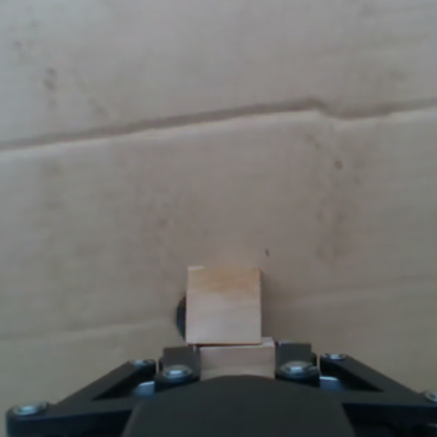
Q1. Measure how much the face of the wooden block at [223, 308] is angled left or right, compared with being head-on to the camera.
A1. Left by 4°

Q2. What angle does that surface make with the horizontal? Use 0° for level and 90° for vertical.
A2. 6°

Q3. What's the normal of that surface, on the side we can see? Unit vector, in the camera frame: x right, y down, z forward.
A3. [-0.08, -0.19, -0.98]

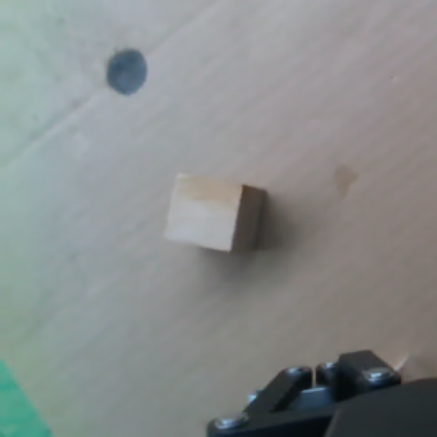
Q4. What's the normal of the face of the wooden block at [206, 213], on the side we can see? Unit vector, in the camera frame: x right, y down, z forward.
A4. [-0.40, -0.05, -0.92]

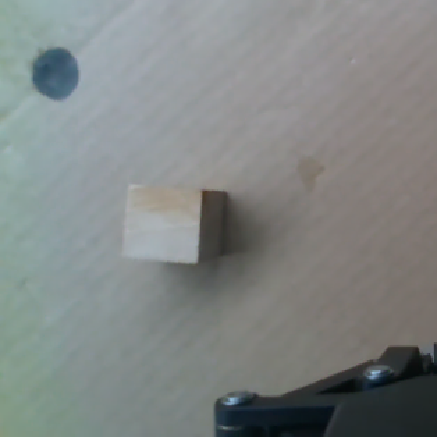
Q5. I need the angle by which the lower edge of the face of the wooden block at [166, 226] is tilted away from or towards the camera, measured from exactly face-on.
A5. Away by 3°

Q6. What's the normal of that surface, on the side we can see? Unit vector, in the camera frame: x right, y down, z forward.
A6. [-0.34, 0.04, -0.94]

